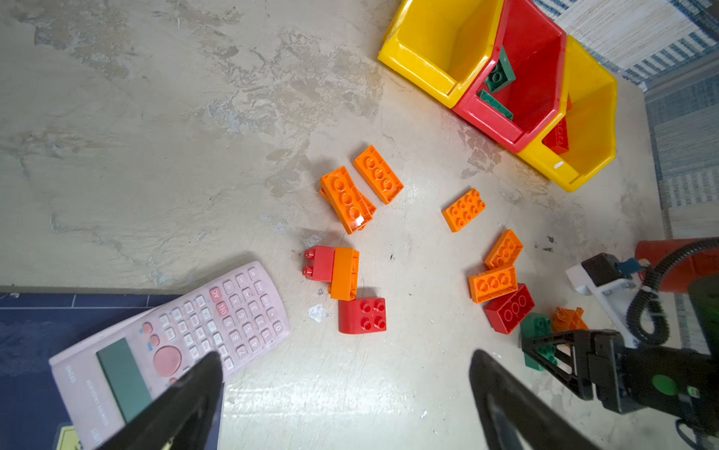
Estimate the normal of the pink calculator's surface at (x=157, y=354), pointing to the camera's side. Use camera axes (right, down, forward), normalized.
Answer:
x=0.43, y=-0.19, z=-0.89
